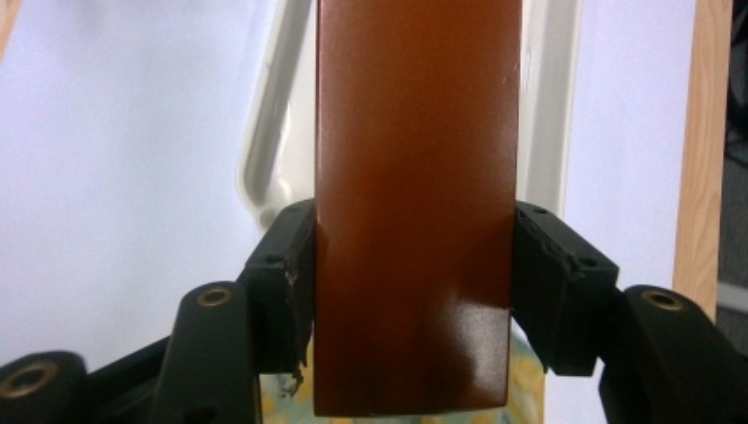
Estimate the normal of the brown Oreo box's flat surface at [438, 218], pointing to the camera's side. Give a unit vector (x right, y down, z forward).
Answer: (0.07, -0.01, -1.00)
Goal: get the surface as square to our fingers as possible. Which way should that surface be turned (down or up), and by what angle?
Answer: Turn it 18 deg down.
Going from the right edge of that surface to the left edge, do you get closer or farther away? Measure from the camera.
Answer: Closer.
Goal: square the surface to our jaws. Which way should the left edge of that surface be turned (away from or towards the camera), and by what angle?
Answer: Turn it 4 deg away from the camera.
